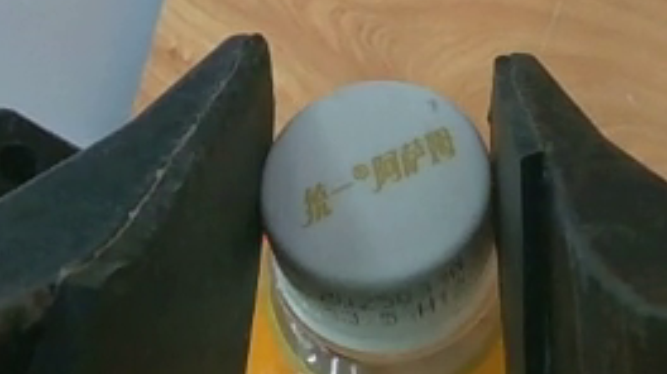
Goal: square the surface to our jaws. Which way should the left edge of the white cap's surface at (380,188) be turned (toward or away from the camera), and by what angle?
0°
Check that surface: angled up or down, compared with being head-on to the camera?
up
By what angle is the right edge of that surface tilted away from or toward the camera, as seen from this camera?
3° toward the camera
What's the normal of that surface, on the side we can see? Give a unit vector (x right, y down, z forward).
x=-0.09, y=-0.37, z=-0.93
